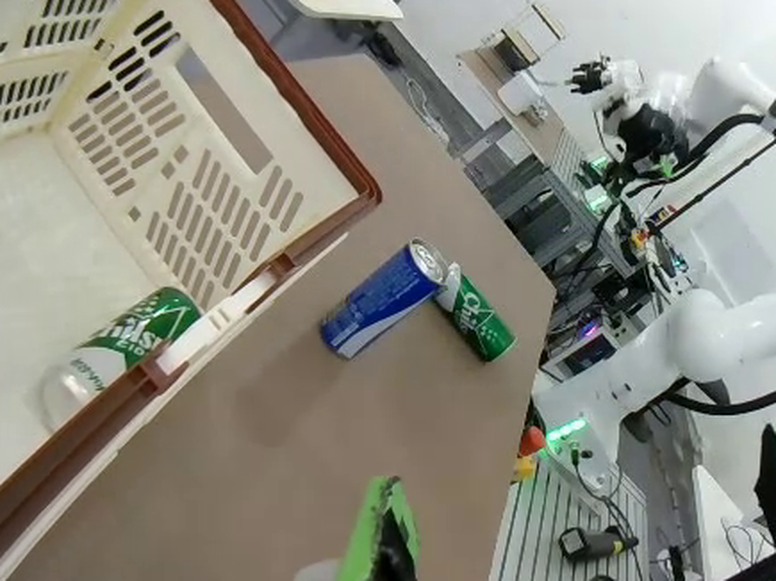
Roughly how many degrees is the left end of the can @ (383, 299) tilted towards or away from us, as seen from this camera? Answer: 29° away
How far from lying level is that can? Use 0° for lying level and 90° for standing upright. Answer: 88°
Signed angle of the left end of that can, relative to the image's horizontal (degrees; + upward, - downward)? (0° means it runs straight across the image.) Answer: -40
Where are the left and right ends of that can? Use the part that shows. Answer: (328, 346) and (439, 254)
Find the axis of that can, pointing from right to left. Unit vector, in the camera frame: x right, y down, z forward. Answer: [-0.68, 0.56, 0.47]
